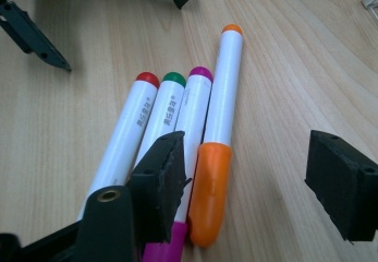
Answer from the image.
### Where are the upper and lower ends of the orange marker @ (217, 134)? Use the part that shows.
(235, 24) and (199, 245)

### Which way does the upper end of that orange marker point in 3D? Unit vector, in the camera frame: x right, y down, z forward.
(0.19, -0.89, 0.41)

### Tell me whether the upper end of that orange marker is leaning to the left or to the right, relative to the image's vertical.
right

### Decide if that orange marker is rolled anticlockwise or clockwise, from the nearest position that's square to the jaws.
clockwise

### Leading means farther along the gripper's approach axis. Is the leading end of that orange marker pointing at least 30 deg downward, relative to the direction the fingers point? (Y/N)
N

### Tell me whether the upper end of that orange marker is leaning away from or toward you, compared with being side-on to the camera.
away

